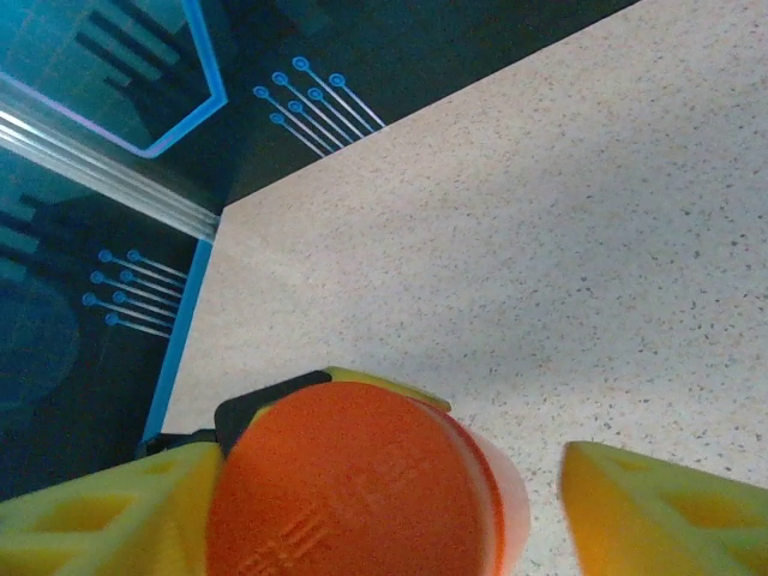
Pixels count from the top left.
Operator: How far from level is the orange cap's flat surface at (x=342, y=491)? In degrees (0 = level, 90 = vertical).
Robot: 28°
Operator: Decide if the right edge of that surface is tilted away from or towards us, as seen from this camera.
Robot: Towards
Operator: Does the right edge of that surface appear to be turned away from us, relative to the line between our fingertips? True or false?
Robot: False
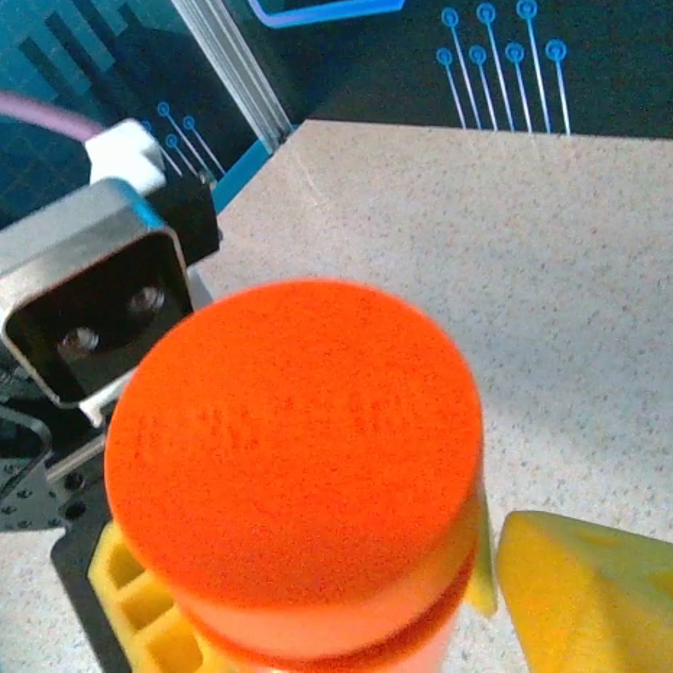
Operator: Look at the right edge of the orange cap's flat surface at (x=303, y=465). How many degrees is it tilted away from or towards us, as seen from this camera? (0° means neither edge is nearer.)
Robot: Towards by 11°
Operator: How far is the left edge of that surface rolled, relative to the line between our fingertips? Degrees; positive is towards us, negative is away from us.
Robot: -15
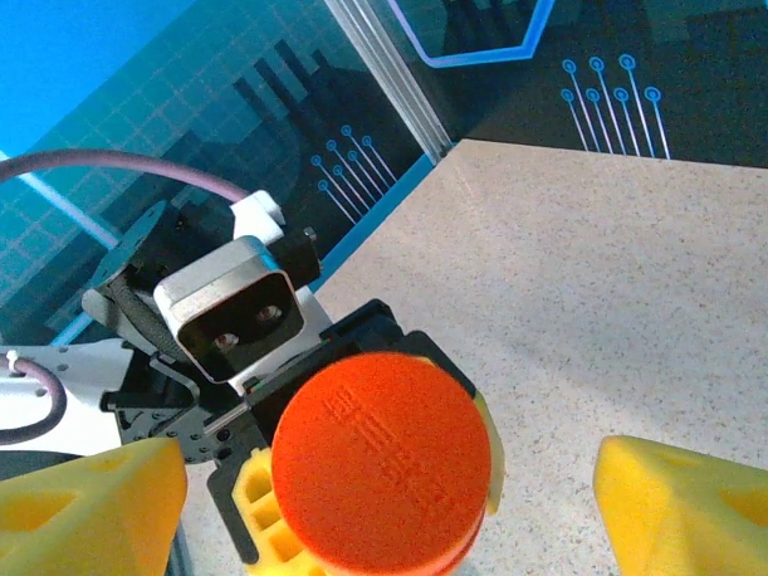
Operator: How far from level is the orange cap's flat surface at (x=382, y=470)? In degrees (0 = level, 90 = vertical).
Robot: 32°
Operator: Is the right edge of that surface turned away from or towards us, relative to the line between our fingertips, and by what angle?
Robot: Towards by 3°
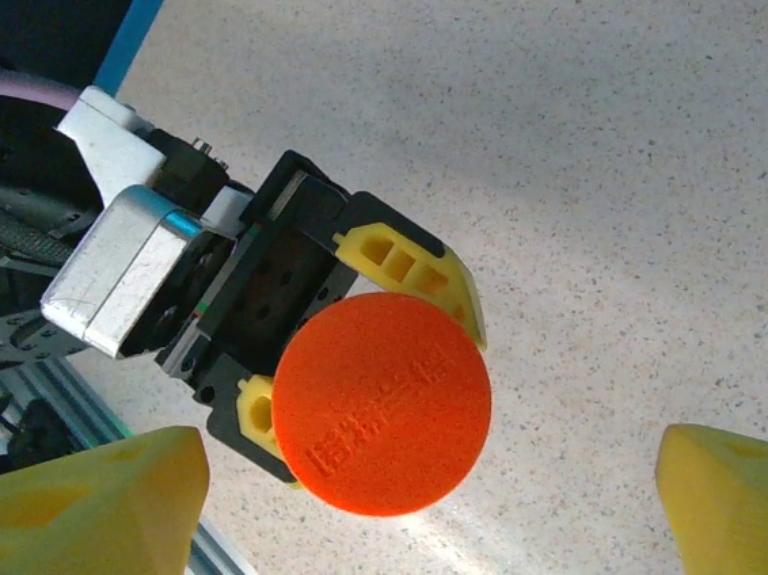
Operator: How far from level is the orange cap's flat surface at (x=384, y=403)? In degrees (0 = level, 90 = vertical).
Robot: 26°
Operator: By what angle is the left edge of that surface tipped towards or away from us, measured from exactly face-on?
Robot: Away by 3°
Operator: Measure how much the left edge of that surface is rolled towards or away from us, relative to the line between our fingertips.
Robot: Towards by 2°
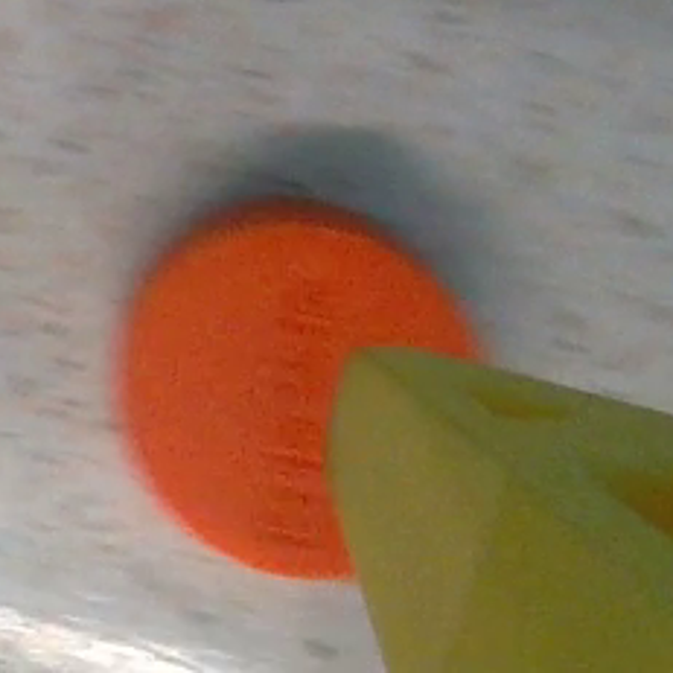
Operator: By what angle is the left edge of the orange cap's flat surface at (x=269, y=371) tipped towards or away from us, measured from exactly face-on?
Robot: Towards by 3°
